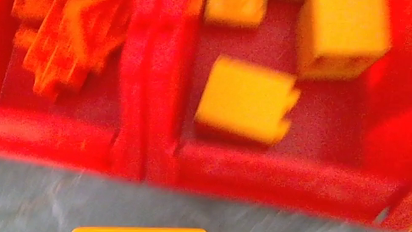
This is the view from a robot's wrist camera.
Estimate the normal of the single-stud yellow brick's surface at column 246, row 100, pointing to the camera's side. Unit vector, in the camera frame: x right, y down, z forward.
(0.09, -0.28, -0.96)
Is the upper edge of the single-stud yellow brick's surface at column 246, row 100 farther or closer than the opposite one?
farther
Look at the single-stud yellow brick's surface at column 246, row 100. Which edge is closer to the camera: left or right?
the left edge
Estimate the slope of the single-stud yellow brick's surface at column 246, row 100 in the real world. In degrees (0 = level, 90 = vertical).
4°
